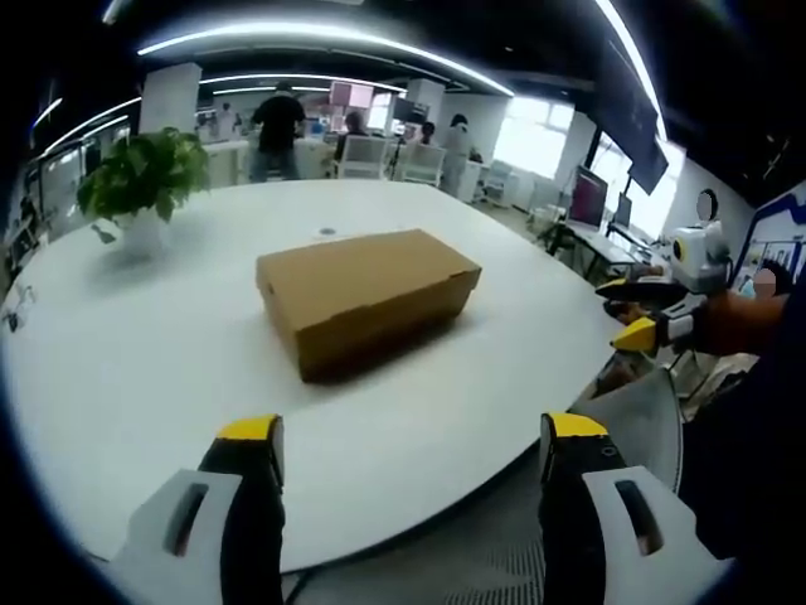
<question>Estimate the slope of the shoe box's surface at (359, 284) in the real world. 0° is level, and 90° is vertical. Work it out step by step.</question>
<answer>Normal (right, down, forward): [0.19, -0.78, -0.59]
Up: [0.18, -0.78, -0.59]
Result: 0 degrees</answer>
